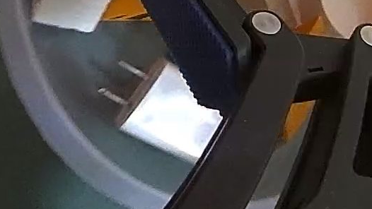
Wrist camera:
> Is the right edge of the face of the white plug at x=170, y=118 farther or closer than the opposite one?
Farther
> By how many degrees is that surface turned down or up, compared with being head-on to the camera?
Down by 20 deg
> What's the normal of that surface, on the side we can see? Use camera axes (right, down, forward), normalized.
x=0.17, y=0.30, z=-0.94
